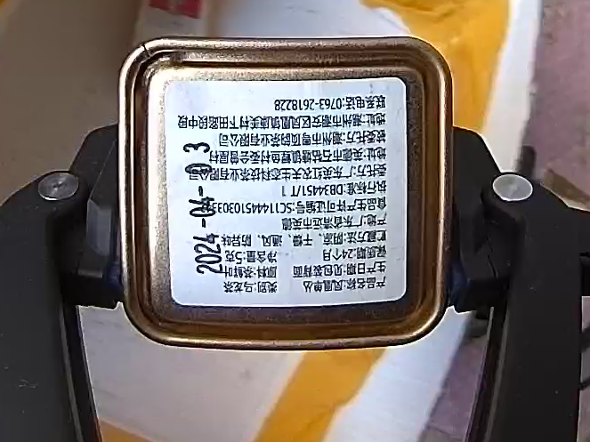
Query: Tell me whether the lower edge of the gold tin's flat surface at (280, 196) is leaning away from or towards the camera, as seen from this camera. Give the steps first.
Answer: Normal (right, down, forward): [0.07, 0.23, -0.97]
Result: away from the camera
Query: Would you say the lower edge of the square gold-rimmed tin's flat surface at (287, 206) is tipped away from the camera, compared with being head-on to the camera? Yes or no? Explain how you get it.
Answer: Normal (right, down, forward): [0.07, 0.23, -0.97]
Result: yes
